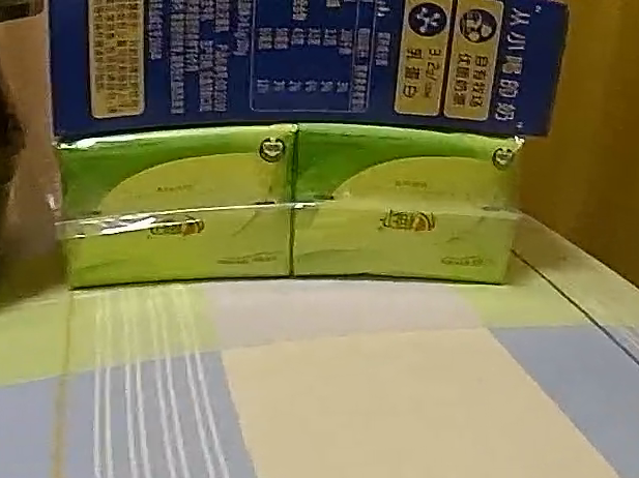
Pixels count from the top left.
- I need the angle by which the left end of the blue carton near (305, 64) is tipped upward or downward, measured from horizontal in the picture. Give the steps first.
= Ends: left (50, 80); right (559, 90)
Result: Up by 1°
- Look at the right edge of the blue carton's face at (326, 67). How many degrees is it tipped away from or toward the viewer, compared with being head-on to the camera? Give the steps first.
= Normal (right, down, forward): x=0.14, y=0.33, z=-0.94
Result: Away by 8°
